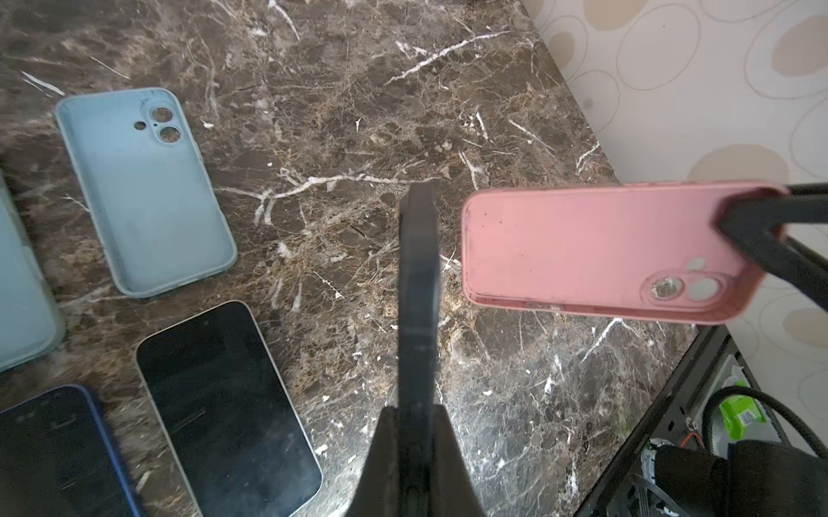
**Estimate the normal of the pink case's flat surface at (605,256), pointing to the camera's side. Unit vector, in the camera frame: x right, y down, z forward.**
[-0.23, 0.45, -0.86]

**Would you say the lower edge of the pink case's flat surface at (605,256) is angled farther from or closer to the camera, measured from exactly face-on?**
Farther

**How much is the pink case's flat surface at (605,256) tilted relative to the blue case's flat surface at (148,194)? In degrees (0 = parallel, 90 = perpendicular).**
56 degrees

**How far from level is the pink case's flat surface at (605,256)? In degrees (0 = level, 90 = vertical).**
57 degrees

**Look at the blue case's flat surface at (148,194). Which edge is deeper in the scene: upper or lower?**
Upper

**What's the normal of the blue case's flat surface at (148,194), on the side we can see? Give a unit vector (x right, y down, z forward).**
[0.38, -0.26, -0.89]

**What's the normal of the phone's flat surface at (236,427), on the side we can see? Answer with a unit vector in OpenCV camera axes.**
[0.38, -0.24, -0.89]

